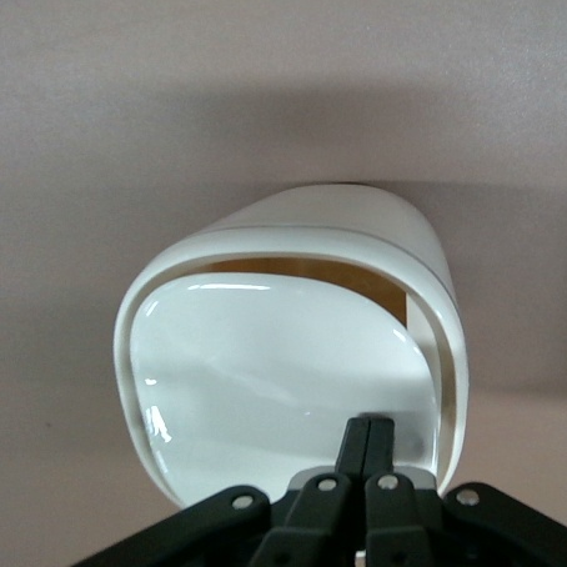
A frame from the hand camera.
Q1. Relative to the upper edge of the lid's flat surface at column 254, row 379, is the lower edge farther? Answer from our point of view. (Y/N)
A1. Y

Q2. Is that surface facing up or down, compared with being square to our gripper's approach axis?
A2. Down.

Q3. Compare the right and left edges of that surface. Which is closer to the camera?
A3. The right edge.

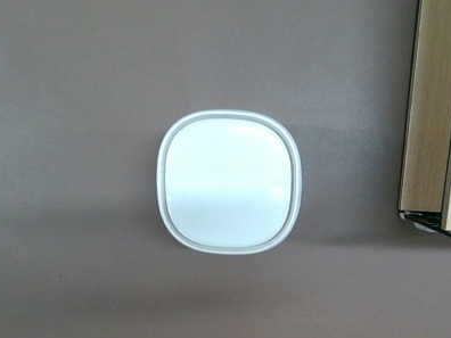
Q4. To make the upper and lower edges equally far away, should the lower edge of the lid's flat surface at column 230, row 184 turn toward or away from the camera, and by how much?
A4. Turn it toward the camera by 2°.

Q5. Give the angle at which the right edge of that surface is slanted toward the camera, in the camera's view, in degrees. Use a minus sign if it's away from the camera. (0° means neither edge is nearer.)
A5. 4

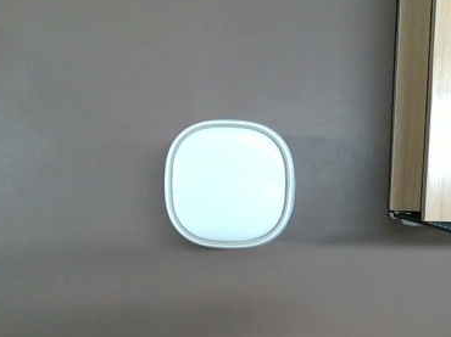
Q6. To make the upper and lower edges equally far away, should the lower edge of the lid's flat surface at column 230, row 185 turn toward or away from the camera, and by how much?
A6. Turn it away from the camera by 1°.

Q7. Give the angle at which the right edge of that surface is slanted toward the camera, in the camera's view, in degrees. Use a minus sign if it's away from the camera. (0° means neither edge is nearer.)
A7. 4

